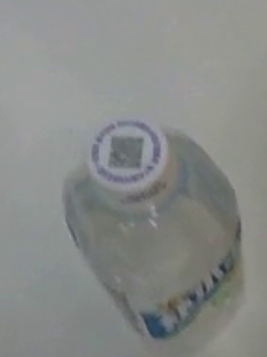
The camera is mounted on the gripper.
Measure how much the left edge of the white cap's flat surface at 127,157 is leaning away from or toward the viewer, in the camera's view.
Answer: 9 degrees away
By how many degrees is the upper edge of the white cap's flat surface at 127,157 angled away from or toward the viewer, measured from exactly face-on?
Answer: 25 degrees away
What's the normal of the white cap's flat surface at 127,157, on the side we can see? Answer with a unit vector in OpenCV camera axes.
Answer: [-0.14, -0.39, -0.91]
